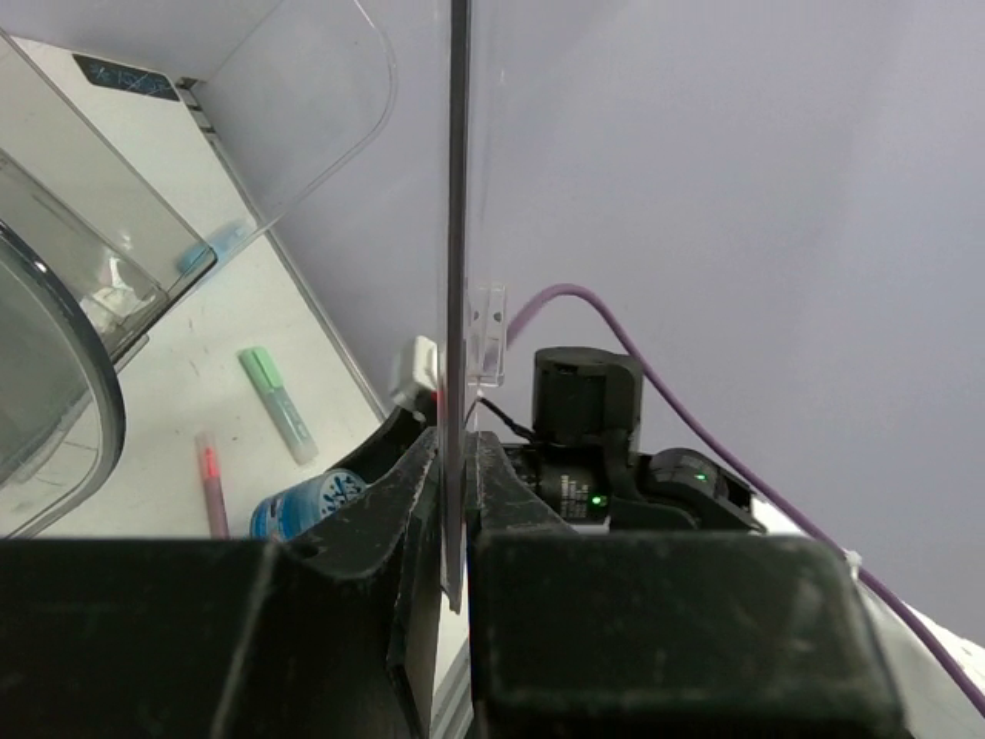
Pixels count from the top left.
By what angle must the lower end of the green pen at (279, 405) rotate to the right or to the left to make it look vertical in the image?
turn it 28° to the left
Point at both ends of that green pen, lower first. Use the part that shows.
(309, 461) and (249, 347)
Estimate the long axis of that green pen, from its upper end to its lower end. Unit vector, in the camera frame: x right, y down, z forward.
(0.46, 0.89, 0.03)
